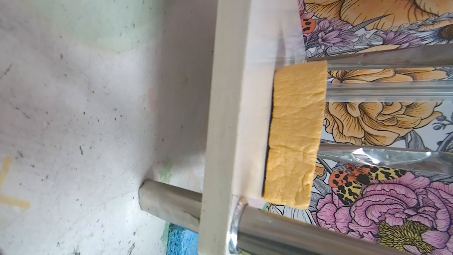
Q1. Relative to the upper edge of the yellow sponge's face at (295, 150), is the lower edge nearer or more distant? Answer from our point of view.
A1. More distant

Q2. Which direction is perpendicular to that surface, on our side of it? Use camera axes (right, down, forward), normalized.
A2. (-0.17, 0.13, -0.98)

